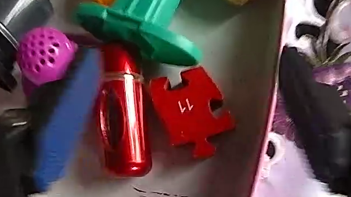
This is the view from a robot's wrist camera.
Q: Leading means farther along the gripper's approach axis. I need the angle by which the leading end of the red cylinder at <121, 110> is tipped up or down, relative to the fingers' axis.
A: 39° up
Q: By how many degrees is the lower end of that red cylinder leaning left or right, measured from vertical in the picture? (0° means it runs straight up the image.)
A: 4° right
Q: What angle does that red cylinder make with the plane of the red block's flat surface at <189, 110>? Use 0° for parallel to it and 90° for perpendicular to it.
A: 1°
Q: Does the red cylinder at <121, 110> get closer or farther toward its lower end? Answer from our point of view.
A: Closer
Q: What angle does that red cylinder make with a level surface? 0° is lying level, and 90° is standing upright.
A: 3°
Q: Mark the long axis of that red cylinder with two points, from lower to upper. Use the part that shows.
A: <127, 177> and <118, 43>
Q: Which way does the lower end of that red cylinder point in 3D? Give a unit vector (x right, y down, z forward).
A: (0.11, 0.97, -0.23)
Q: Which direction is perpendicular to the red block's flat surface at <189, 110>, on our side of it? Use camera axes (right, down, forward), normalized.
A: (-0.10, -0.24, -0.97)
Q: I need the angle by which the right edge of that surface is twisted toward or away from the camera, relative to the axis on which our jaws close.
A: 5° toward
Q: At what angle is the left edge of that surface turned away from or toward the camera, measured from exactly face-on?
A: 4° away
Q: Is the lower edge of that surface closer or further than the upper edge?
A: Closer
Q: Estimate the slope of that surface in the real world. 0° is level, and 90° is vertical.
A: 2°
